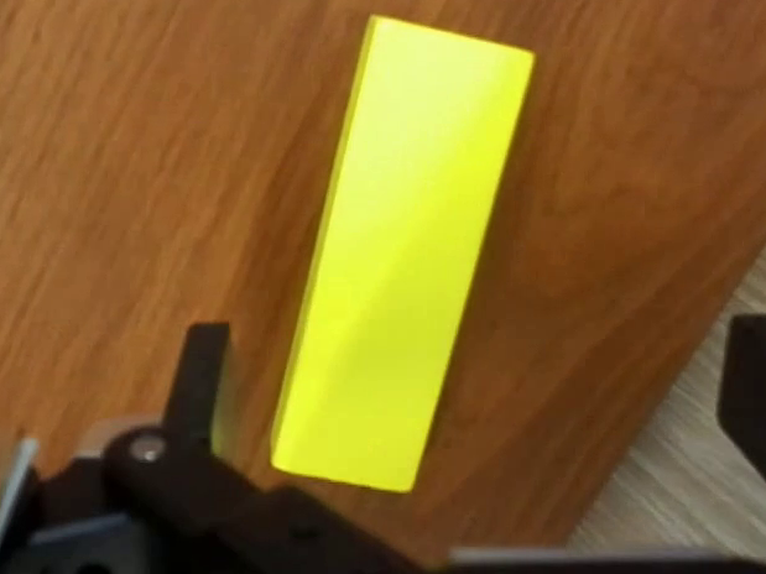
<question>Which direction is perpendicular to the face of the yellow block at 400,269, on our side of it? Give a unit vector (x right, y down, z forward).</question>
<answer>[0.08, 0.31, -0.95]</answer>
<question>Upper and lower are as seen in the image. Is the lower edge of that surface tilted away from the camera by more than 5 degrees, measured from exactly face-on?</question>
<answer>Yes</answer>
